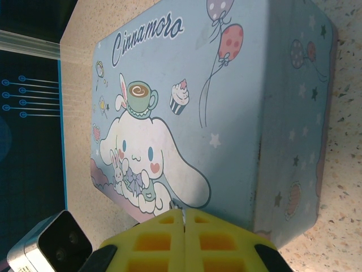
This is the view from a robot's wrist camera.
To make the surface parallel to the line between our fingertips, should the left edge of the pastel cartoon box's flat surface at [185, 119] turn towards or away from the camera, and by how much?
turn it towards the camera by 49 degrees

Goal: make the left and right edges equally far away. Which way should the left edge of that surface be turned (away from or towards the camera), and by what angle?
turn it towards the camera by 49 degrees

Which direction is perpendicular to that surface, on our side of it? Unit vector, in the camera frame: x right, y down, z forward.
[-0.76, 0.03, -0.64]

